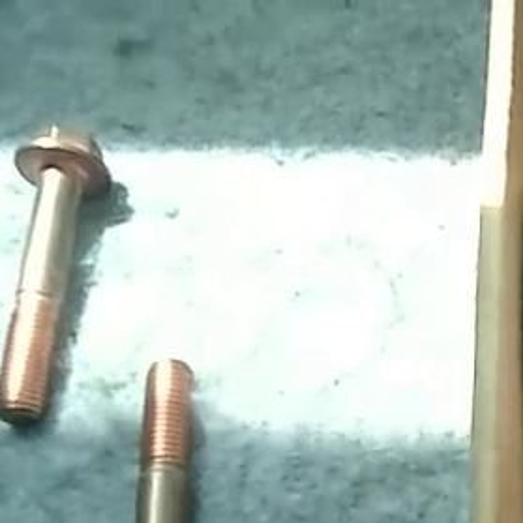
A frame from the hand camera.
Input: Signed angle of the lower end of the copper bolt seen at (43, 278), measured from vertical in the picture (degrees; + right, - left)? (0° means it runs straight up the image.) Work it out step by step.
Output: Ends: lower (13, 424); upper (74, 130)
Result: -12
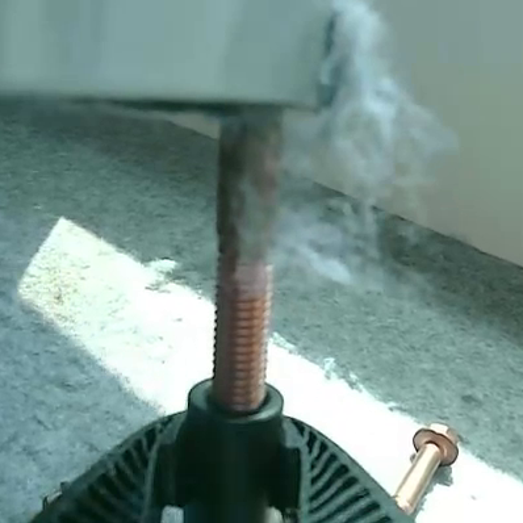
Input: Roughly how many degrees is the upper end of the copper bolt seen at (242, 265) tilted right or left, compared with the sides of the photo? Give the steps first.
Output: Ends: upper (247, 113); lower (238, 410)
Result: 2 degrees right
